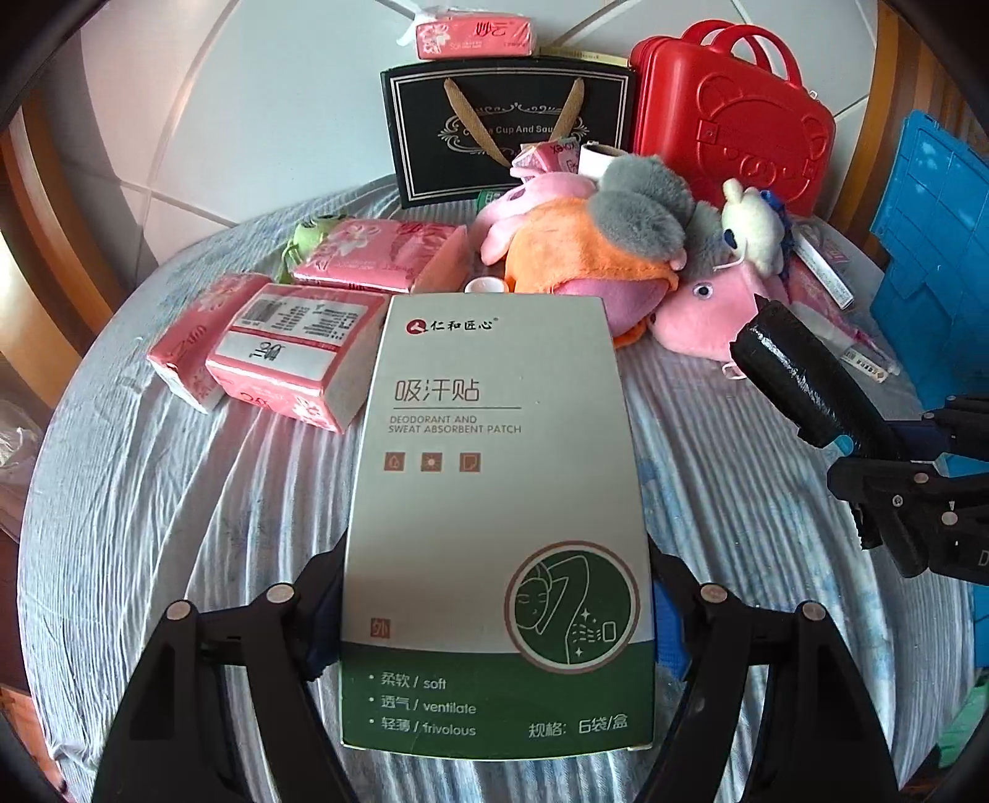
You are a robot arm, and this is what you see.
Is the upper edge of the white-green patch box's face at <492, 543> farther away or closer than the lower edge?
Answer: farther away
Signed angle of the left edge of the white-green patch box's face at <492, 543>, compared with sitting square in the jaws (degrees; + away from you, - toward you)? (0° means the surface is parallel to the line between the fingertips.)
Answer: 0
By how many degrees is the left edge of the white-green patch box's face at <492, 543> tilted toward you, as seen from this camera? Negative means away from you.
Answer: 0
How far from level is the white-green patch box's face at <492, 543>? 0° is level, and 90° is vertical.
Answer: 6°
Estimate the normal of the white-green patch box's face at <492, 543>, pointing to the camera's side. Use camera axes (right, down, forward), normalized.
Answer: (0.01, -0.50, -0.87)
